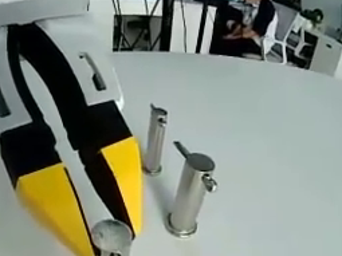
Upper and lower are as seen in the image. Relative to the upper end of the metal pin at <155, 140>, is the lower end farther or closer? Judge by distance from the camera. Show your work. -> Ends: lower <150, 174>; upper <160, 106>
Axis, upper to lower (right, down, forward): [-0.16, 0.83, 0.53]
Result: farther
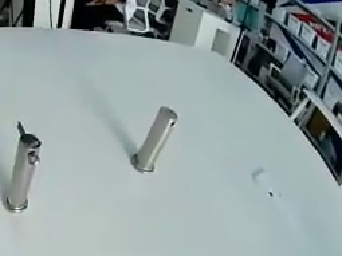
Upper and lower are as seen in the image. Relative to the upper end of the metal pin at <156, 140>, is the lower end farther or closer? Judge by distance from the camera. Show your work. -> Ends: lower <139, 170>; upper <171, 108>
Axis, upper to lower (right, down, forward): [-0.47, 0.79, 0.40]
Result: farther
